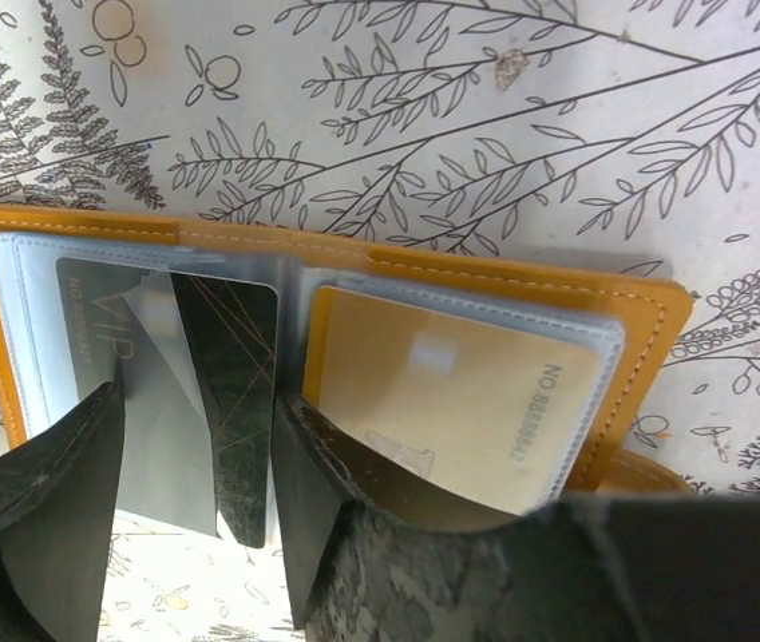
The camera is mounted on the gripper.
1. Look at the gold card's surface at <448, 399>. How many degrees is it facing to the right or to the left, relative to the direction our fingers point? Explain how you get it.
Normal (right, down, forward): x=-0.13, y=0.46, z=-0.88
Fingers: x=-0.19, y=-0.76, z=0.62
Result: Left by 24 degrees
